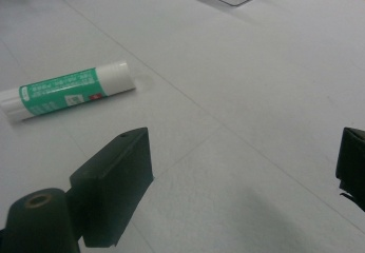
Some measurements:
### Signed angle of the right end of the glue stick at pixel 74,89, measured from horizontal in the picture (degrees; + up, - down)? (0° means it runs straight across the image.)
15

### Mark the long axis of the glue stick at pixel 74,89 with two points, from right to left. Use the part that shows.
131,74 and 1,108

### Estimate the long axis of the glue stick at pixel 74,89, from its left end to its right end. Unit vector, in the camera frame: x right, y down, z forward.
(0.95, -0.32, 0.05)

